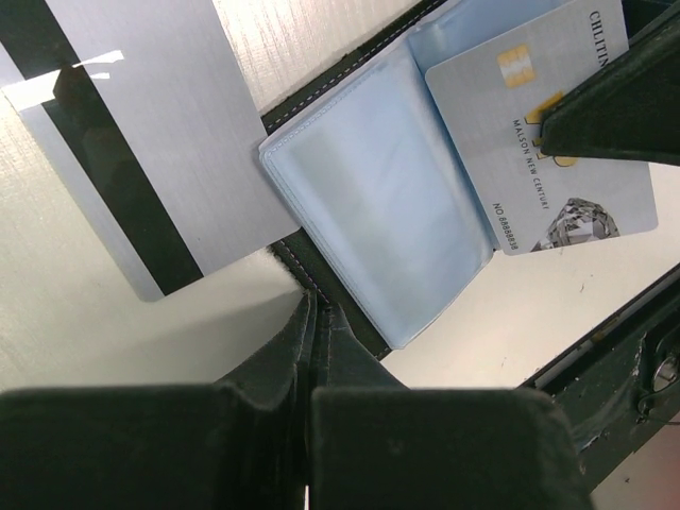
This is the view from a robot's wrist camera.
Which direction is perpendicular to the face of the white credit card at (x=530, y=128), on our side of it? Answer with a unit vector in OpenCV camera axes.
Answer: x=-0.33, y=0.67, z=-0.67
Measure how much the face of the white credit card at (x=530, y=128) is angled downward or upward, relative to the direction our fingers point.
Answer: 5° up
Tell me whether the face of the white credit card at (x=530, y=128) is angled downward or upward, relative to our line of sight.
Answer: Down
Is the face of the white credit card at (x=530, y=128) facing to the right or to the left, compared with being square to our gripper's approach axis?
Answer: Left
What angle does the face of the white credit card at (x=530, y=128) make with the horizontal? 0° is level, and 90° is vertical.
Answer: 54°
